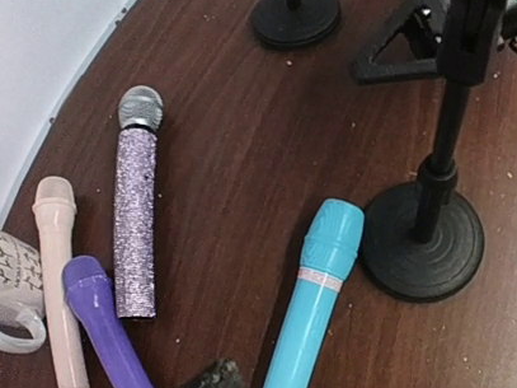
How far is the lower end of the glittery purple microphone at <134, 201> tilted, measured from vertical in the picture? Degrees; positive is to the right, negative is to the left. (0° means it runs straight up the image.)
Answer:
-2
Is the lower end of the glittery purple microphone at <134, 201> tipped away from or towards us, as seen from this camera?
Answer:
towards us
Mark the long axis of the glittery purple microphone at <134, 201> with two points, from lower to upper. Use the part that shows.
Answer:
<136, 317> and <145, 86>
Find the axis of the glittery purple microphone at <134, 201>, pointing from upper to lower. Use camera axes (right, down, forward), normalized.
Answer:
[0.06, 0.94, -0.34]
